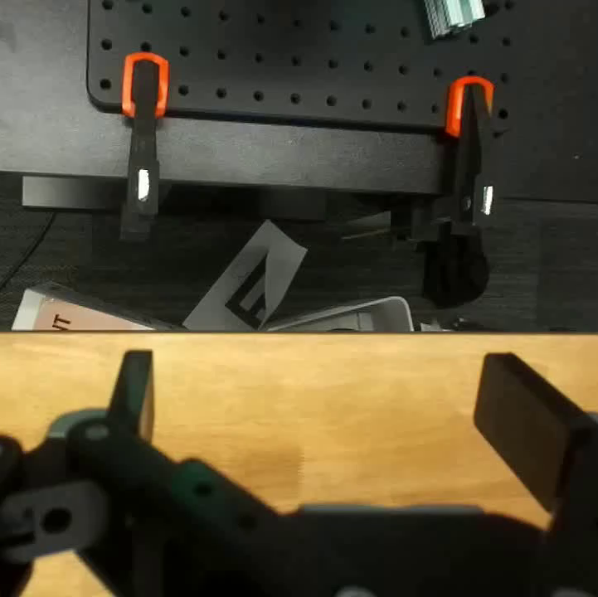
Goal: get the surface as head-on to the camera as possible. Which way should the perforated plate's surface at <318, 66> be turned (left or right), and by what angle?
turn it 19° left
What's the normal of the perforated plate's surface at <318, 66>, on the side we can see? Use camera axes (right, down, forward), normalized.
[0.29, 0.00, -0.96]
